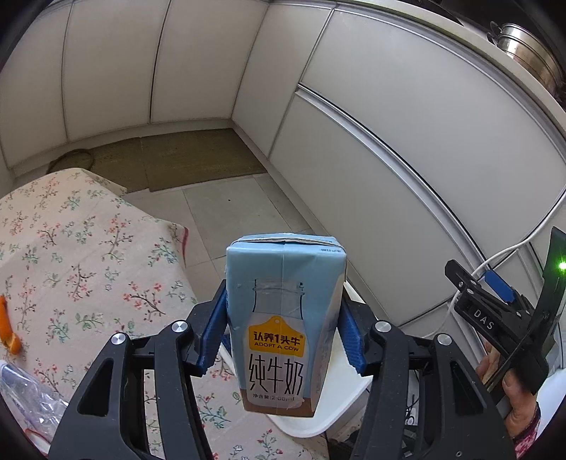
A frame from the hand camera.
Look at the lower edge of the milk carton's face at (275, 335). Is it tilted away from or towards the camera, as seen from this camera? Away.
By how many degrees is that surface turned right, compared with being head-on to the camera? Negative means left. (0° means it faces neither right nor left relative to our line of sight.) -9
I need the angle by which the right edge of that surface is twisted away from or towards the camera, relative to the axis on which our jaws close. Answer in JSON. {"direction": "towards", "degrees": 6}
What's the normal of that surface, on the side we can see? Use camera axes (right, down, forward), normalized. x=-0.10, y=0.08, z=-0.99
